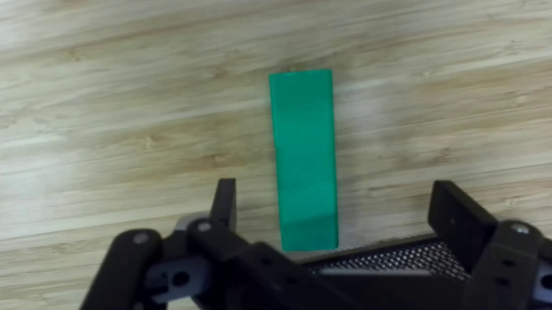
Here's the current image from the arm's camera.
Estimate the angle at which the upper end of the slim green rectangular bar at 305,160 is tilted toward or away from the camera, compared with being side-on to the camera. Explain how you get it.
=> Ends: upper 298,71; lower 312,250
Axis, lower to upper (right, down, forward): x=-0.09, y=-0.97, z=-0.23
Result: 15 degrees toward the camera
